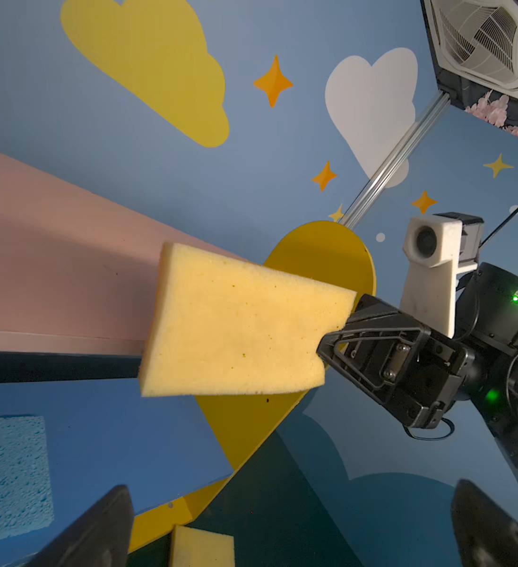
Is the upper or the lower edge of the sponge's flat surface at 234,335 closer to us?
the upper edge
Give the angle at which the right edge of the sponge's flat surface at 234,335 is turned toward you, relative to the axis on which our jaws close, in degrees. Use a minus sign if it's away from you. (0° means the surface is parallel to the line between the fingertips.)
-34
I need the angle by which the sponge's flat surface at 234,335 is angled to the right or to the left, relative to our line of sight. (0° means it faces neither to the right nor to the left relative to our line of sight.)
to the right by 26°
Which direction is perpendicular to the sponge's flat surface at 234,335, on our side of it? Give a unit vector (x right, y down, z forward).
(0.48, 0.20, -0.85)
